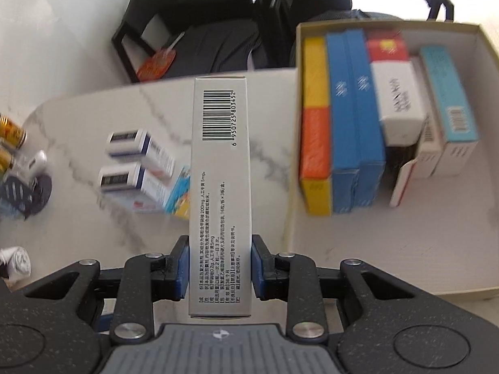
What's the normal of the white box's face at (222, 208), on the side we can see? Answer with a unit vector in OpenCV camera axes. [0.09, -0.24, -0.97]
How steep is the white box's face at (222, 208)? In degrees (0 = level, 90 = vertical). 23°.
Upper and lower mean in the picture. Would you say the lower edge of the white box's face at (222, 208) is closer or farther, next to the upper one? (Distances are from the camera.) Closer.
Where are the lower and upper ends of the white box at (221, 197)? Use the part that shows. (221, 318) and (222, 76)
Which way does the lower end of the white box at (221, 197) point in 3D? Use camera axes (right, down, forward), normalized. [0.02, 0.97, -0.24]
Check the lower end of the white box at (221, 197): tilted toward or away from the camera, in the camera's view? Toward.
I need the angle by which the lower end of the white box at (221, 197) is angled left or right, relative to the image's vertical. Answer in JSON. {"direction": "none", "degrees": 0}
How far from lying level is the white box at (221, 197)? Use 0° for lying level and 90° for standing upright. 11°.
